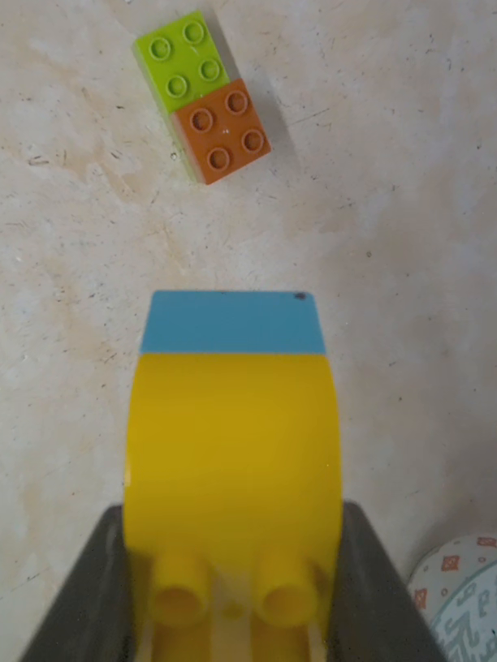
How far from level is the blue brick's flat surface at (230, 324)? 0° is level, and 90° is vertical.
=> 71 degrees.
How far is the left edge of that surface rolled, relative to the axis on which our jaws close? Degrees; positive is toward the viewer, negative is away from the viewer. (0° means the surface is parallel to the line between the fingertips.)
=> 2
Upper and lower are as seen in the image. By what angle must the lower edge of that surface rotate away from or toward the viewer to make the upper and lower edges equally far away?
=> Turn it 53 degrees away from the viewer.
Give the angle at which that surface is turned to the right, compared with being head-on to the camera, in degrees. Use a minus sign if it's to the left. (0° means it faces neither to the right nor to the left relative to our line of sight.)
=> 2
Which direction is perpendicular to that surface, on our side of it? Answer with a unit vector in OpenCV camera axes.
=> (0.04, -0.79, -0.61)
